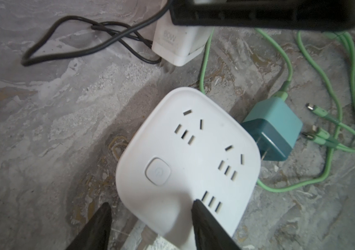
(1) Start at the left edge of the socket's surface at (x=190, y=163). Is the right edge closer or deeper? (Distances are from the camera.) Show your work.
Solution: Normal (right, down, forward): x=0.34, y=-0.18, z=-0.92
Result: deeper
